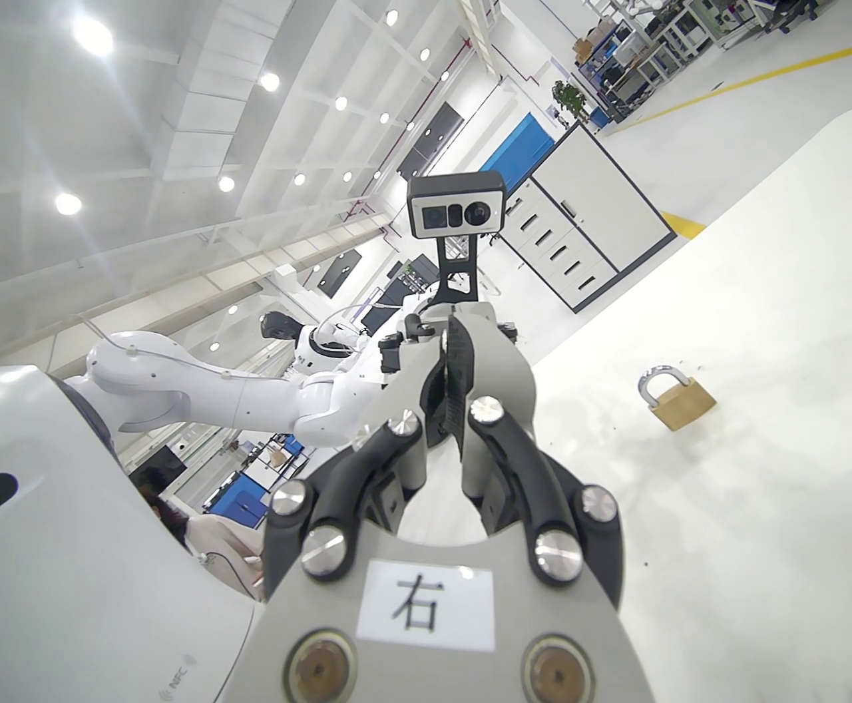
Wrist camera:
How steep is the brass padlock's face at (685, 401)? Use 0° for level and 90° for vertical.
84°

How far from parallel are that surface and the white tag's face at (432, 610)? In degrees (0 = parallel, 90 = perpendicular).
75°

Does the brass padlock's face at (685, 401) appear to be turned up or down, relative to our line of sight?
down

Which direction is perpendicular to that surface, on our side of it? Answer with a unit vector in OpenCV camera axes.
(-0.27, 0.36, -0.89)

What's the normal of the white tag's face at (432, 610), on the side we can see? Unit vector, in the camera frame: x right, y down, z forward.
(0.01, -0.79, -0.62)

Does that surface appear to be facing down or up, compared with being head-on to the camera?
up

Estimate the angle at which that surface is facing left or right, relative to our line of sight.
right by 1°

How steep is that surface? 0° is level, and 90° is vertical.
56°

